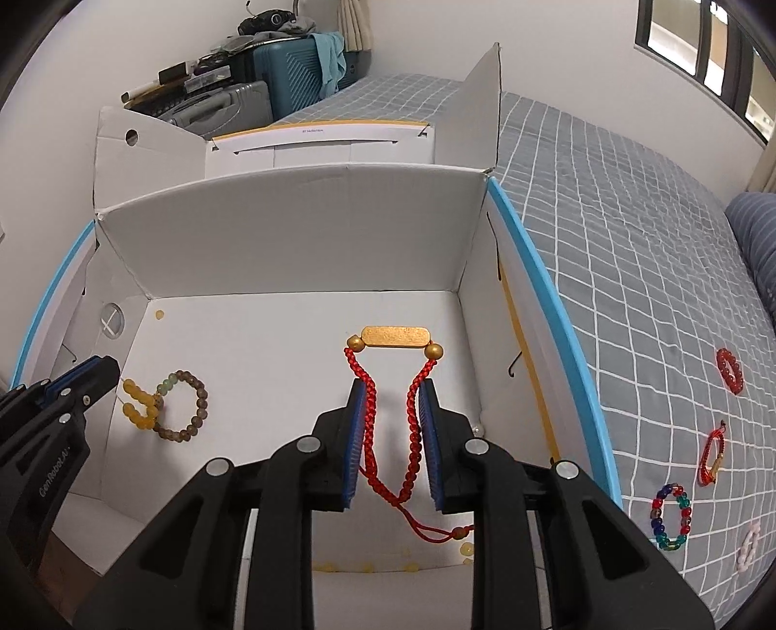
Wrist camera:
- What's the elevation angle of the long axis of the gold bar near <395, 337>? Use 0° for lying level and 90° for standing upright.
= 0°
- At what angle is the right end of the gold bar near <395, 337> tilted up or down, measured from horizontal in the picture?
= down by 2°
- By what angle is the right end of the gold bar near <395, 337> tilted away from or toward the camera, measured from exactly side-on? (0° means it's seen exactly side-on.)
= away by 2°
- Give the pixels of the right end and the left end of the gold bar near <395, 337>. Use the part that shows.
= <430, 338> and <361, 336>
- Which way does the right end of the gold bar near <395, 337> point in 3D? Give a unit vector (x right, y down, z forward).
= x=1.00, y=0.03, z=0.01
